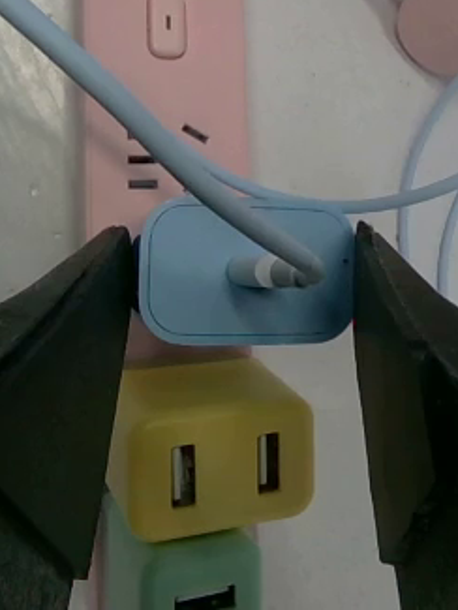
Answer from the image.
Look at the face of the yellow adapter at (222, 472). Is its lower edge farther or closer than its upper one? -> farther
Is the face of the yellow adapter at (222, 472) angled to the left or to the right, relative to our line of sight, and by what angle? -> 17 degrees to the right
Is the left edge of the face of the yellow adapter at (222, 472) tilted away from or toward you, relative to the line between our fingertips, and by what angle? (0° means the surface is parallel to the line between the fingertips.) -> 20 degrees toward me
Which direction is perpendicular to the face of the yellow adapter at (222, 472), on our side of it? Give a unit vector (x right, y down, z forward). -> (0.29, 0.13, -0.95)
